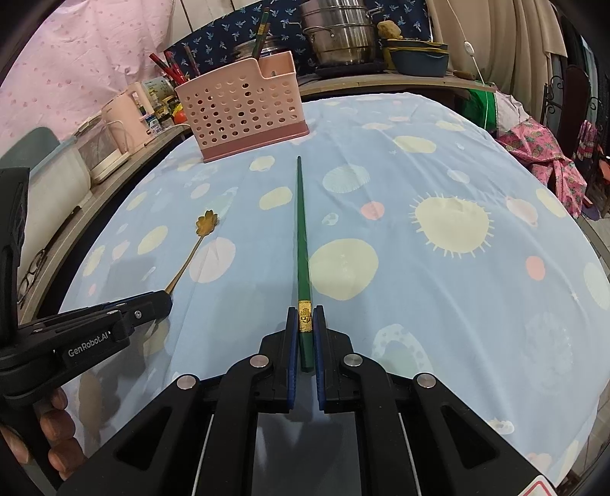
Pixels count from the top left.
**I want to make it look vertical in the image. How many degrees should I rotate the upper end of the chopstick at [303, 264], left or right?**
Turn it 2 degrees right.

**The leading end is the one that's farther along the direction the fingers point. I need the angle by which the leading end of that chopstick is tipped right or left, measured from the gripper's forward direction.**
3 degrees left.

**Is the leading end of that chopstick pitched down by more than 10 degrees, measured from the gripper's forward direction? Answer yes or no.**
No.

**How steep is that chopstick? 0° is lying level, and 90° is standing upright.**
2 degrees.

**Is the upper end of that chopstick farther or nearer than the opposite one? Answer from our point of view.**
Farther.

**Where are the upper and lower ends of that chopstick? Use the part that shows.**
[299, 156] and [307, 372]

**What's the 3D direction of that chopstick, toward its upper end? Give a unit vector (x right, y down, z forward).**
x=-0.03, y=-0.70, z=0.72

